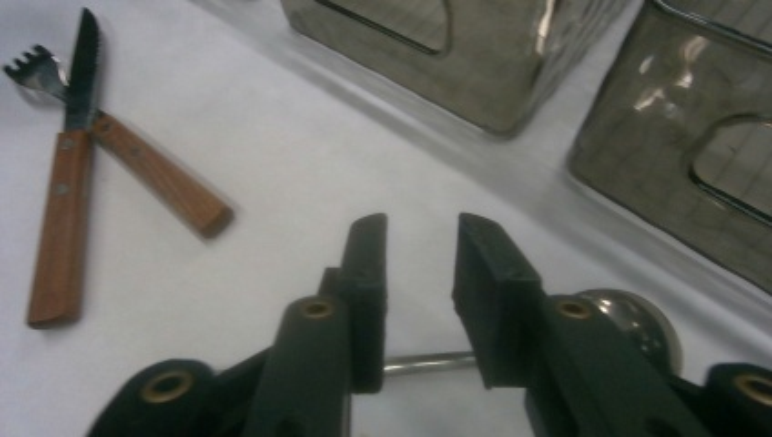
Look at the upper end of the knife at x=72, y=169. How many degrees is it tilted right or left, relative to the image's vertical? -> 7 deg right.
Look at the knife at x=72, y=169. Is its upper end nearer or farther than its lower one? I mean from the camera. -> Farther.
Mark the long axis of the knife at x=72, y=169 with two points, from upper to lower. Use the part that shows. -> x=92, y=11 and x=51, y=326
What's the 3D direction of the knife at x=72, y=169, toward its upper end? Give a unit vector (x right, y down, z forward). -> [-0.27, -0.85, 0.46]
